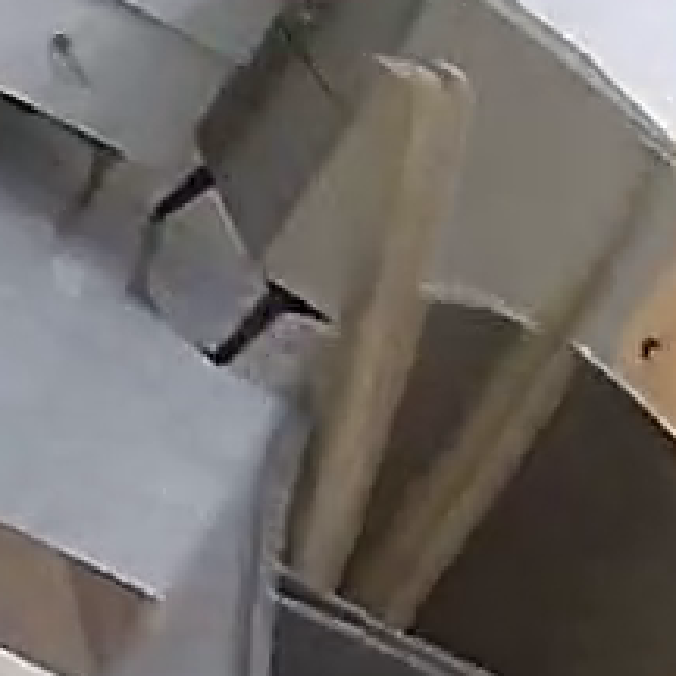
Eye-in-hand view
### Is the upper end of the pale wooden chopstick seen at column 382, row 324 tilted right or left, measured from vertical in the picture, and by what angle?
right by 15°

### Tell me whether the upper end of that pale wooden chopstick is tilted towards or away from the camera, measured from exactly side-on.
towards the camera

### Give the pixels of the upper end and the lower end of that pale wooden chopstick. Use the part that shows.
column 446, row 67 and column 304, row 580

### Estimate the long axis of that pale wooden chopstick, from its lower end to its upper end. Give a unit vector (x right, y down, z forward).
[0.30, -0.89, -0.33]

